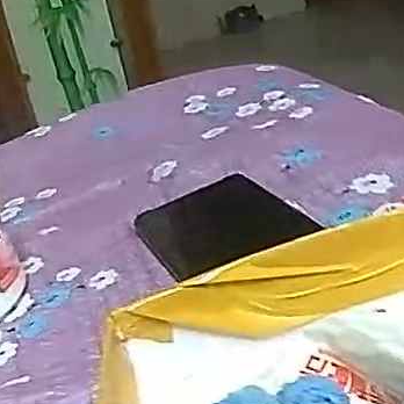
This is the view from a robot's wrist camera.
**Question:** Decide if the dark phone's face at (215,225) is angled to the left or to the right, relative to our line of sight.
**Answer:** left

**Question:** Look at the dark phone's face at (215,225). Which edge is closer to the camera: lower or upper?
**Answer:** lower

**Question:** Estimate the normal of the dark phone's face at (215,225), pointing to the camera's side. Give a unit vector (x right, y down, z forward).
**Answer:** (-0.29, -0.87, -0.40)

